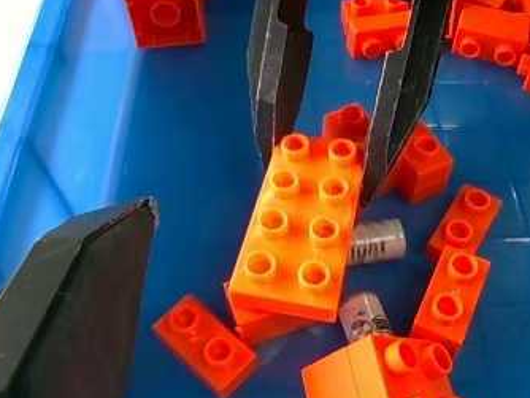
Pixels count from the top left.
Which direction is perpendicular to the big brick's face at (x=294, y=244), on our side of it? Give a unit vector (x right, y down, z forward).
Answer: x=-0.03, y=-0.51, z=-0.86
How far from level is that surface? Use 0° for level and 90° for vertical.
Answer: 4 degrees
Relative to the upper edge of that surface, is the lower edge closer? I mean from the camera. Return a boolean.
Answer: True
